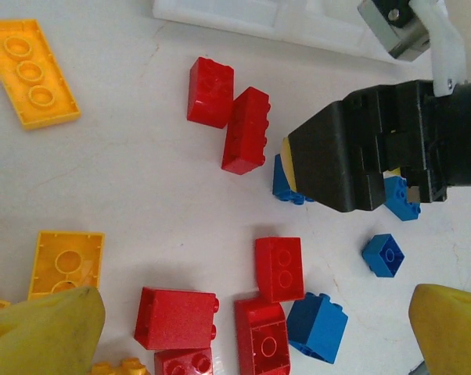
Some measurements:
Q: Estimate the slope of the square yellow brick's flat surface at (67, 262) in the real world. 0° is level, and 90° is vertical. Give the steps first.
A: Normal (right, down, forward): (0.45, -0.18, -0.87)
Up: (0.49, -0.21, -0.85)
Result: 3°
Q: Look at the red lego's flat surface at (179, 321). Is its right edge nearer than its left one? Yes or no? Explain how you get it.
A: Normal (right, down, forward): (0.48, -0.21, -0.85)
Result: no
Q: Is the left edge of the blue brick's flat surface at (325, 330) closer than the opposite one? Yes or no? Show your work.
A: Normal (right, down, forward): (0.48, -0.20, -0.85)
Result: yes
